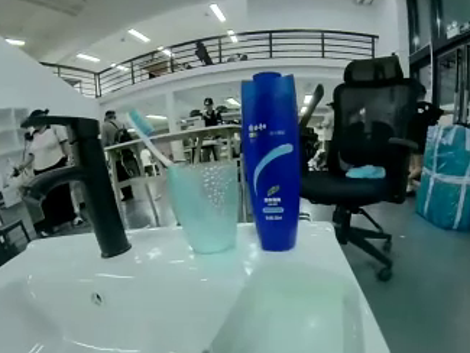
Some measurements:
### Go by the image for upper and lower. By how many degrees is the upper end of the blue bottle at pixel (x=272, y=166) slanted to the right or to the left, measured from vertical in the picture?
Left by 5°.

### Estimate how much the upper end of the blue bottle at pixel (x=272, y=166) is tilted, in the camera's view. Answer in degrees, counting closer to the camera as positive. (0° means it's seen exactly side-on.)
4

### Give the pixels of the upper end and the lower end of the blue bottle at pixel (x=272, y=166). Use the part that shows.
(x=265, y=72) and (x=279, y=251)

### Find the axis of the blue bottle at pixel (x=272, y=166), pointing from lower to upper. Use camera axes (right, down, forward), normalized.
x=-0.13, y=-0.99, z=-0.09

